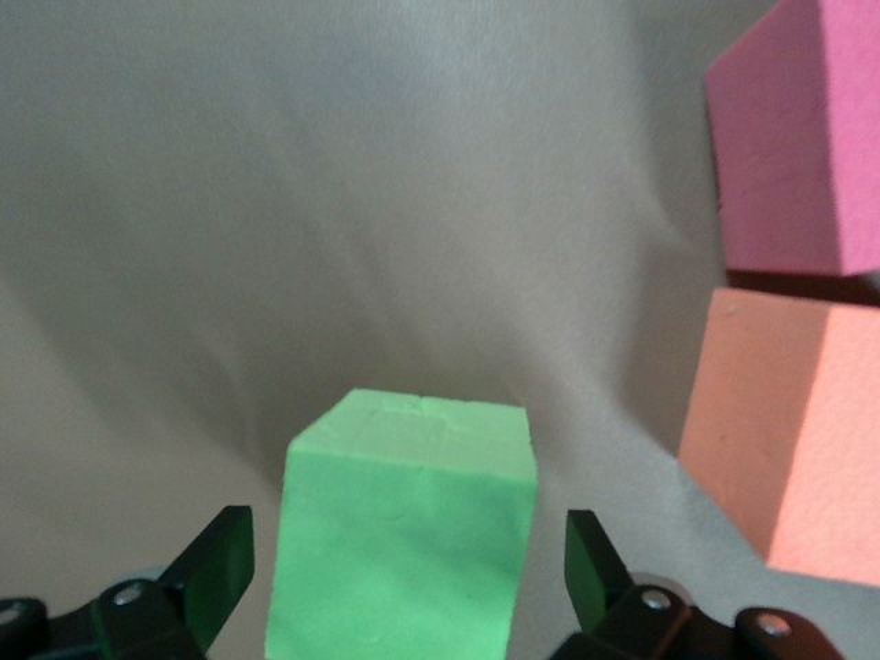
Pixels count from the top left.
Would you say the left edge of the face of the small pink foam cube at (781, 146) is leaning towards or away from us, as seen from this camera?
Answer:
Away from us.
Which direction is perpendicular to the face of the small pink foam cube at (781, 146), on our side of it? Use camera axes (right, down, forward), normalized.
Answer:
[-0.98, 0.16, 0.14]
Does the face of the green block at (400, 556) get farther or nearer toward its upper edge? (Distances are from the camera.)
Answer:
Nearer.
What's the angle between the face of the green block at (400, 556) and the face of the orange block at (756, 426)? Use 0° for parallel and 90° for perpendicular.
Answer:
88°.
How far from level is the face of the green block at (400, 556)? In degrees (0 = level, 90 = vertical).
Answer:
2°.
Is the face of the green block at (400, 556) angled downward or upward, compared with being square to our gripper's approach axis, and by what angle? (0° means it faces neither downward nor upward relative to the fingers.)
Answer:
Downward by 2°.
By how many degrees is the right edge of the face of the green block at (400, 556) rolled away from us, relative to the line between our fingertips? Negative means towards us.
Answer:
-4
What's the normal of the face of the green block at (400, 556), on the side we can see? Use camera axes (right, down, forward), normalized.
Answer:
[-0.07, 0.10, -0.99]
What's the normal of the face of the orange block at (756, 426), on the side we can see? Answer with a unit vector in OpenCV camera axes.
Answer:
[-0.98, -0.15, 0.09]
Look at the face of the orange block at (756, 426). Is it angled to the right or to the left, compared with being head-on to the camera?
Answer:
To the left.
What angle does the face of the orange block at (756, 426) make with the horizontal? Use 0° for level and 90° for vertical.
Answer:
89°.
